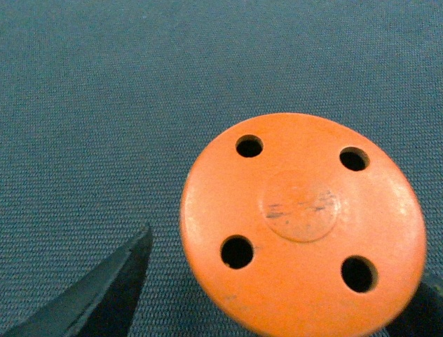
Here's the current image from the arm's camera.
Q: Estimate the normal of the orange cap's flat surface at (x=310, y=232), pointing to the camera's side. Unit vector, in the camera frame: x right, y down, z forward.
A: [-0.03, -0.33, -0.94]
